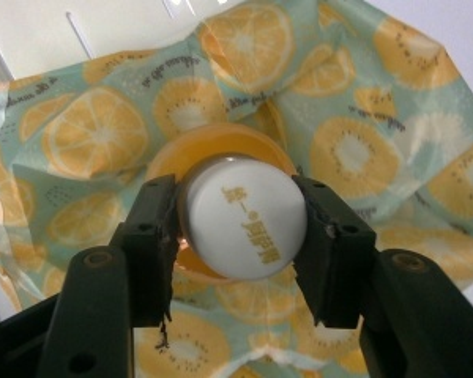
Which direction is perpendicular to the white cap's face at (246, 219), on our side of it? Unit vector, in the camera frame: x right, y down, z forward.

[0.14, -0.06, -0.99]

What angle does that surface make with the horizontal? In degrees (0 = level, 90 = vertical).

8 deg

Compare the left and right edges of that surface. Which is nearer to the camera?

left

